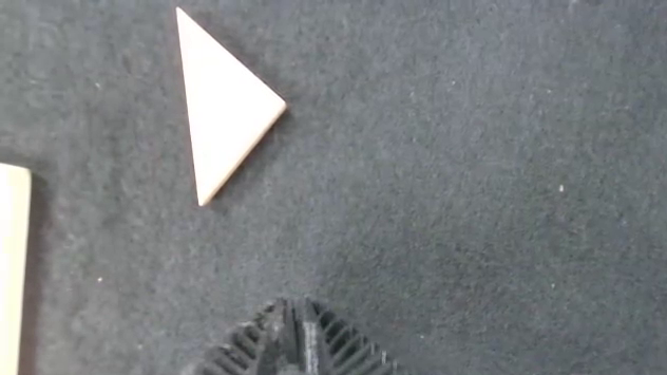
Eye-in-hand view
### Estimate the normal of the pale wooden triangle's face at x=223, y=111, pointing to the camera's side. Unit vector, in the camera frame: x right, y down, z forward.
[0.02, 0.05, -1.00]

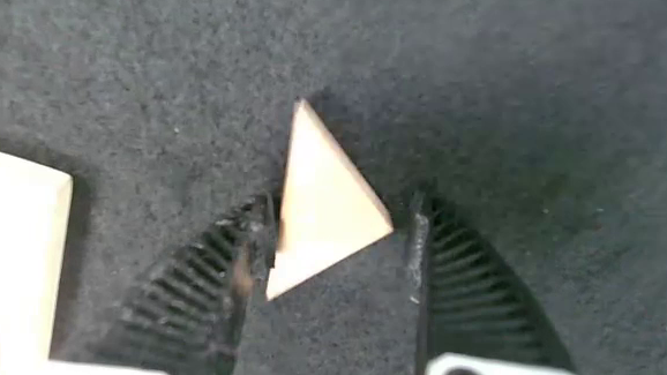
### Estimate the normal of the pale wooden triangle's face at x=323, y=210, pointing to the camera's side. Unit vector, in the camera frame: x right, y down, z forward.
[-0.03, 0.46, -0.89]

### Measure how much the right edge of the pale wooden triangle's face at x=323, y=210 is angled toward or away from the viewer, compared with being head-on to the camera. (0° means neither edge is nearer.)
3° toward.

